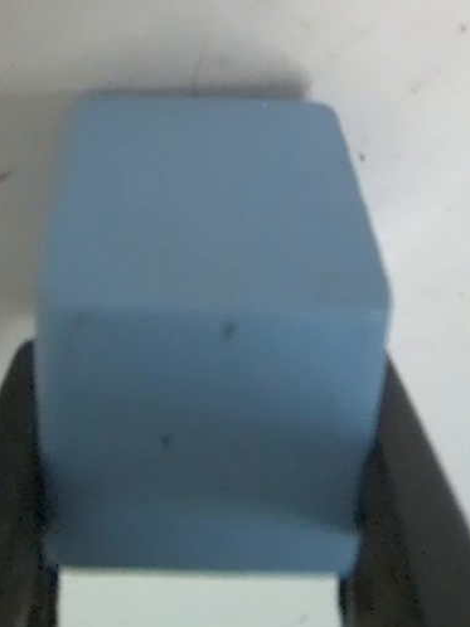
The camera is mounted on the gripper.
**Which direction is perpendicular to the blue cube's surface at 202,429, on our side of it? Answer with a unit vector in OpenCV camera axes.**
[0.05, 0.68, -0.73]

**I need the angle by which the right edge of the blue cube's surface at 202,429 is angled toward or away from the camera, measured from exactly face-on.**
2° away from the camera

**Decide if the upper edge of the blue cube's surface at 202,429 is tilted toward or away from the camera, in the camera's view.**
toward the camera

